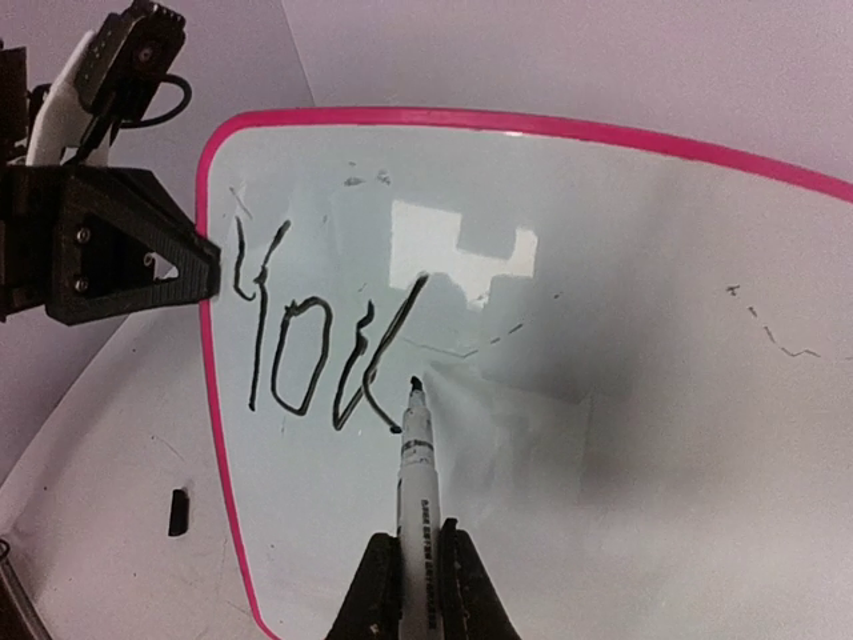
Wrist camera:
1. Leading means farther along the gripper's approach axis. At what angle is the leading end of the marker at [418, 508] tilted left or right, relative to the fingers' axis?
0 deg
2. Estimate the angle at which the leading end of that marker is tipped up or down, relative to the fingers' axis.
1 deg up
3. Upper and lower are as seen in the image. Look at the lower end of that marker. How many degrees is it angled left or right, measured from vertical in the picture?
1 deg right
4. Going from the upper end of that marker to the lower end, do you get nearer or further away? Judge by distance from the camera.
Nearer
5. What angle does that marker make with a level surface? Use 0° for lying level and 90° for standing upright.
25 deg
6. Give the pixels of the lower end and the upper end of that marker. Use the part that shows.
[420, 639] and [416, 376]
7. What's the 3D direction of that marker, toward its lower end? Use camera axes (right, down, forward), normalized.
x=0.03, y=0.46, z=-0.89
